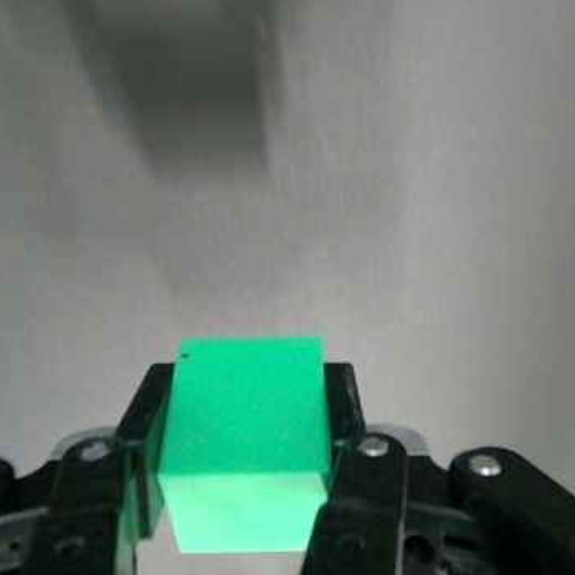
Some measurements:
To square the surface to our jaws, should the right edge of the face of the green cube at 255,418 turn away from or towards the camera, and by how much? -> turn it away from the camera by 1 degree
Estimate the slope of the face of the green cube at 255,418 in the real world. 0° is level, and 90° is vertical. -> 86 degrees
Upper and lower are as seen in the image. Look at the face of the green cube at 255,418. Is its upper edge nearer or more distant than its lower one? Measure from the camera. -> more distant
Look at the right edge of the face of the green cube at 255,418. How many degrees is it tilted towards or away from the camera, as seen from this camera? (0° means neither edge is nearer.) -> towards by 6 degrees
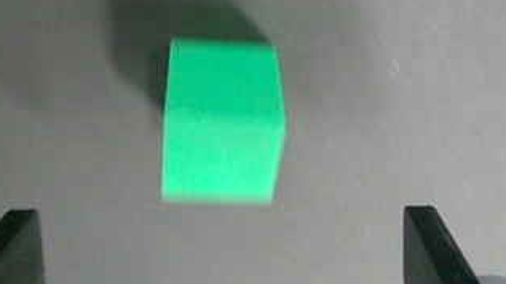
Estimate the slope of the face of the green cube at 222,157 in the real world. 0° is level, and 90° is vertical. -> 6 degrees
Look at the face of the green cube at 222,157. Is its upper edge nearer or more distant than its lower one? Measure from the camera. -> nearer
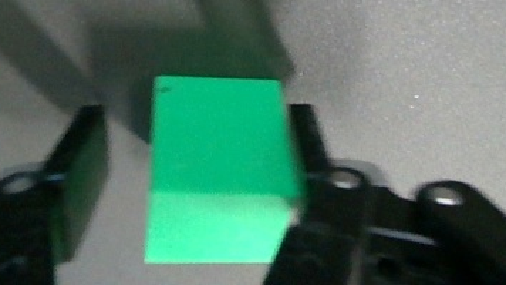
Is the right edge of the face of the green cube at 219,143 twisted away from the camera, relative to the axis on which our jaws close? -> yes
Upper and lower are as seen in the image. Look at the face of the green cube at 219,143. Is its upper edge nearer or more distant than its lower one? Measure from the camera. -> more distant
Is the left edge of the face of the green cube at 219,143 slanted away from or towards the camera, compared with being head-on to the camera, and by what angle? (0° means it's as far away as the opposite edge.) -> towards by 7 degrees
